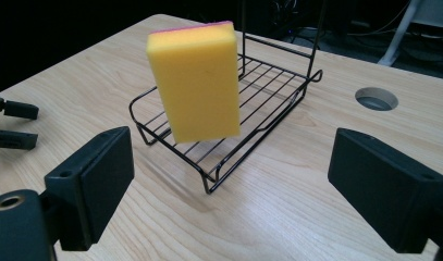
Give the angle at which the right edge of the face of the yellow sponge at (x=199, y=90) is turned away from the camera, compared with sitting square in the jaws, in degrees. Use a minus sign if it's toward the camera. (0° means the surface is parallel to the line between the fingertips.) 4
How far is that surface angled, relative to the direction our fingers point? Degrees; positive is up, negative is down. -26
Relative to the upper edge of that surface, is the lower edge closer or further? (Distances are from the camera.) further
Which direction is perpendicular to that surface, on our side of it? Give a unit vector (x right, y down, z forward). [0.10, 0.70, -0.71]
